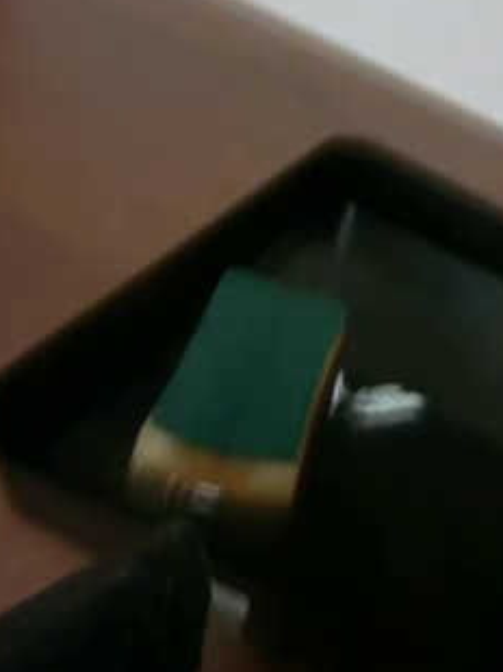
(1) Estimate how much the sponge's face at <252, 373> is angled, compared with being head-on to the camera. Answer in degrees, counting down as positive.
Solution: -41
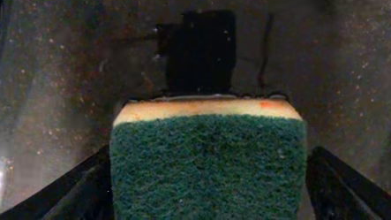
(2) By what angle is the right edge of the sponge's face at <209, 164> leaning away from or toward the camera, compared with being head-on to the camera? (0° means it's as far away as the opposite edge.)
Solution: Away by 3°.
